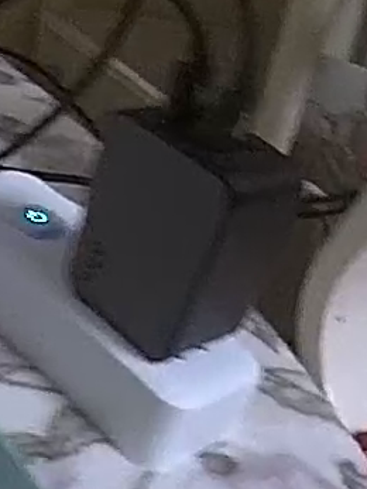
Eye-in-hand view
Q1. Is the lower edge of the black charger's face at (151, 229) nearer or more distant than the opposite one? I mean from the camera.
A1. more distant

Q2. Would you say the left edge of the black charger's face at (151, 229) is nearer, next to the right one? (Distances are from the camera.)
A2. nope

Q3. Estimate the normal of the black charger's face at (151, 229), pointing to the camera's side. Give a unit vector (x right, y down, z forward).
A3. x=-0.61, y=0.23, z=-0.76

